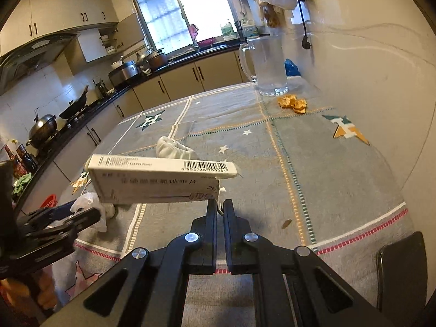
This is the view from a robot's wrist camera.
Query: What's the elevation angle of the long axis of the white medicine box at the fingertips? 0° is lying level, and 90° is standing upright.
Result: 34°
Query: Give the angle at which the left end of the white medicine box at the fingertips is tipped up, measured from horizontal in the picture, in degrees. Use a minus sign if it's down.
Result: 1
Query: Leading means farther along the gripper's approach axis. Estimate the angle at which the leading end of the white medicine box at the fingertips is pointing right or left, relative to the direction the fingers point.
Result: 66° right
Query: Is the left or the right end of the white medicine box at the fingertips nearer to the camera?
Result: The left end
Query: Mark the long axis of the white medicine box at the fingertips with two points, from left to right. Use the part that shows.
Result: (85,178) and (238,181)
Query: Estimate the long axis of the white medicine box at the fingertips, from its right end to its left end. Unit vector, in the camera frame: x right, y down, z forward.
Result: (-0.89, -0.04, -0.45)
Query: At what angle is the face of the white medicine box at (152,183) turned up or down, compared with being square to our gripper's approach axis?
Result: 22° down
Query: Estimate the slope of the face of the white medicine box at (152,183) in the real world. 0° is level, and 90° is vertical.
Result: 88°
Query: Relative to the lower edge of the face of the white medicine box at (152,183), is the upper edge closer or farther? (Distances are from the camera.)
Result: Closer
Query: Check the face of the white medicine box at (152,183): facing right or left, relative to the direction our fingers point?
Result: Right
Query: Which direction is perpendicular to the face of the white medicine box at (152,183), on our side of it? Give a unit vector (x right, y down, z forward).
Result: (0.34, 0.58, -0.73)
